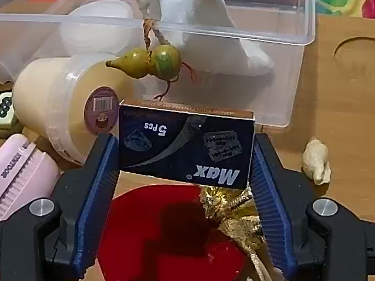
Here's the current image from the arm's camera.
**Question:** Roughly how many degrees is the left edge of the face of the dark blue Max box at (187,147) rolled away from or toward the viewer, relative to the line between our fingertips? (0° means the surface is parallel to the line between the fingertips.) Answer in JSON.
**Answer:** {"direction": "away", "degrees": 10}

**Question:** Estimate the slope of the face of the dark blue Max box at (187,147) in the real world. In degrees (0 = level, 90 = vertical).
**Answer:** 53 degrees.

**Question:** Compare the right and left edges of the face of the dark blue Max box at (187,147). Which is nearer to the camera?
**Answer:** The right edge.

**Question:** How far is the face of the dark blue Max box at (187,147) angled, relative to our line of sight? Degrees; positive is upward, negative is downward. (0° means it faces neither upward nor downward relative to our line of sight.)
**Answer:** -17

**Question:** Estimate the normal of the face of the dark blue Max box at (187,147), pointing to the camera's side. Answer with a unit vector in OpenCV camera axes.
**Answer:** (-0.15, 0.27, -0.95)

